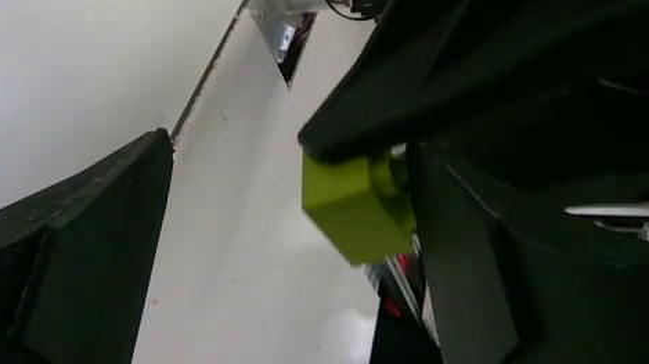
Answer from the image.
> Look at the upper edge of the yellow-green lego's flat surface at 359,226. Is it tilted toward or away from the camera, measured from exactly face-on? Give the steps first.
Normal (right, down, forward): (-0.01, 0.79, -0.61)
Result: toward the camera
